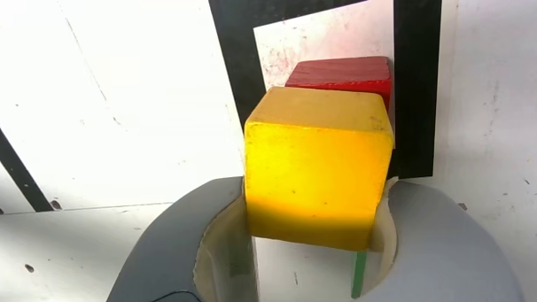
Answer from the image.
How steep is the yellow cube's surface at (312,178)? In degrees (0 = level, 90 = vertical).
7°
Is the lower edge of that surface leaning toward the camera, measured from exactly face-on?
nope
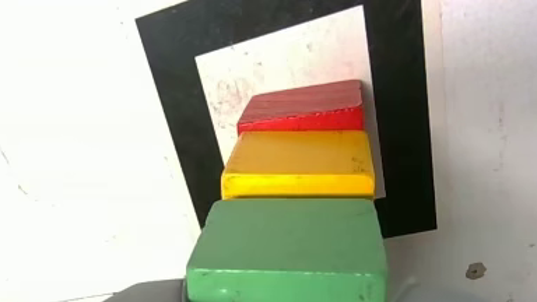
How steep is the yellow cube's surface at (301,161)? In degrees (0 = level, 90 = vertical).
89°
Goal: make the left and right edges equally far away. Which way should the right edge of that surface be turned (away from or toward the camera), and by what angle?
turn it 1° away from the camera
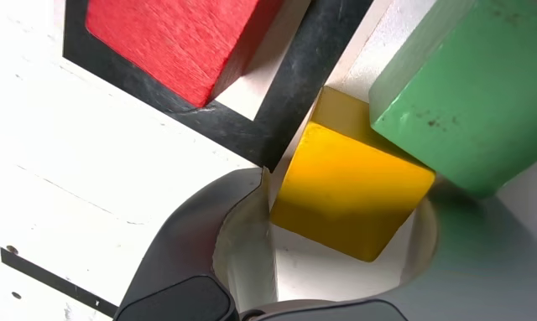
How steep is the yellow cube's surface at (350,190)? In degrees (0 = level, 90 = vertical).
5°
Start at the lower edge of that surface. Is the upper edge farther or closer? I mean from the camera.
closer
